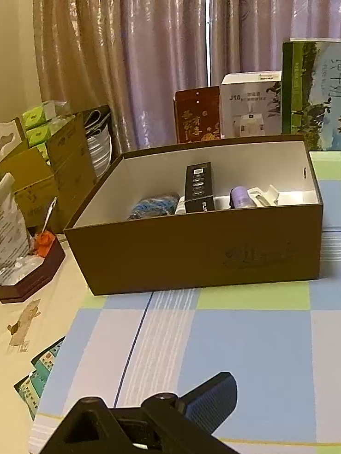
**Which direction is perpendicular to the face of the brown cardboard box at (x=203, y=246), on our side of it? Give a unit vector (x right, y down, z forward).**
x=-0.20, y=0.56, z=-0.80

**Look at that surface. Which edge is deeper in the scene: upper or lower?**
the lower edge

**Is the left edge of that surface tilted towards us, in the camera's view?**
no

